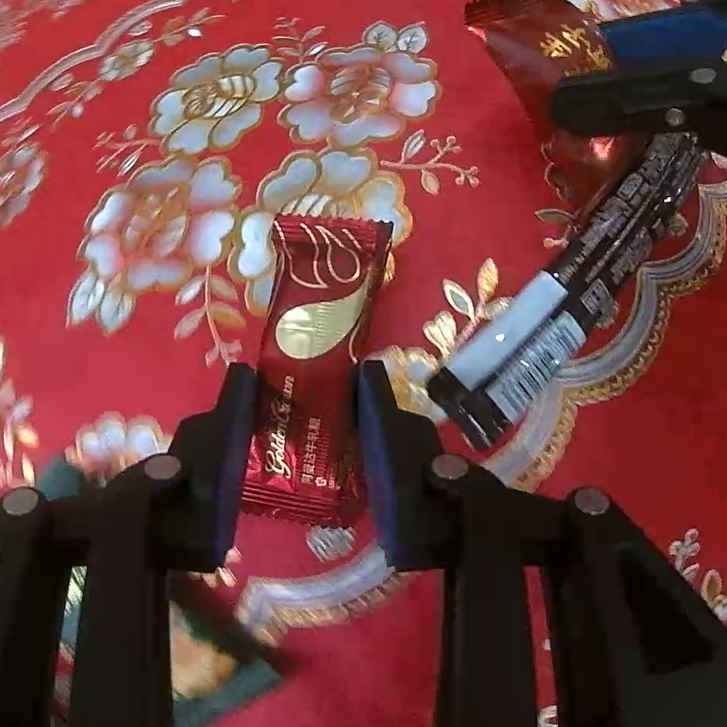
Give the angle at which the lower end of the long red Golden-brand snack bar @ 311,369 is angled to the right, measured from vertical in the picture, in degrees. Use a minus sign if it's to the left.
-7
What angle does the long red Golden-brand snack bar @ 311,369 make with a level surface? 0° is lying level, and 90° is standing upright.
5 deg
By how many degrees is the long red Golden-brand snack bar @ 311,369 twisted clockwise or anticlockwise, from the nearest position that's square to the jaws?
Clockwise by 9 deg
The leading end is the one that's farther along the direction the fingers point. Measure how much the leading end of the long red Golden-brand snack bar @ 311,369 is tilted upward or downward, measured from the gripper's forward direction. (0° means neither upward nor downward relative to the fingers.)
Upward by 57 deg
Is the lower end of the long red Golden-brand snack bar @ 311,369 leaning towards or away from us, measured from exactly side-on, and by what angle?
Towards us by 5 deg
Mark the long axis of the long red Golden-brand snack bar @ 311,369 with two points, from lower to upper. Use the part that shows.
291,520 and 330,216
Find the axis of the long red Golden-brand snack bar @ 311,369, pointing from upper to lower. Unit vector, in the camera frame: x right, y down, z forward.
x=-0.10, y=0.99, z=-0.10
